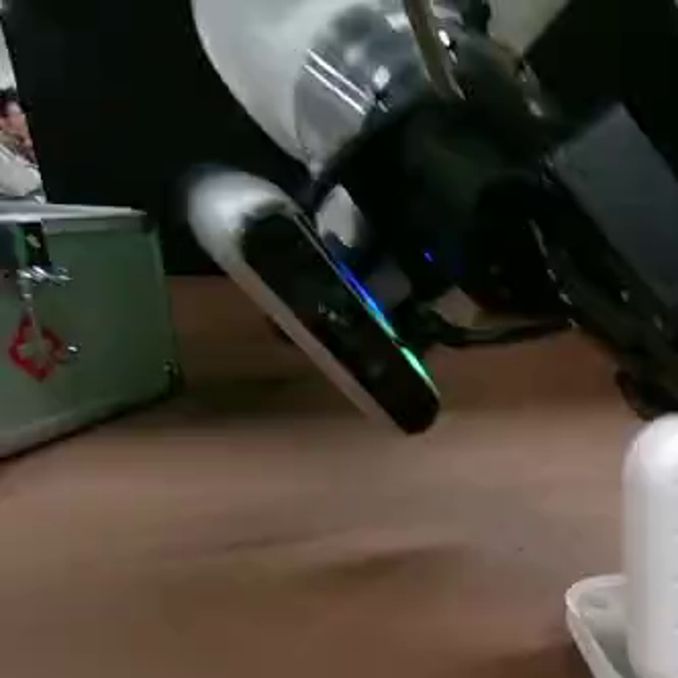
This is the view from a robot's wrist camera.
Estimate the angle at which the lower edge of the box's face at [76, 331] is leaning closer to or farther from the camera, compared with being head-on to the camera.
farther by 4 deg
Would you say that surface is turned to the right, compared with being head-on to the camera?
yep
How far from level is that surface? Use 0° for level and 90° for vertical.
87 deg
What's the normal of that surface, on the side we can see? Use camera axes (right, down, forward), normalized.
[0.92, 0.06, -0.40]
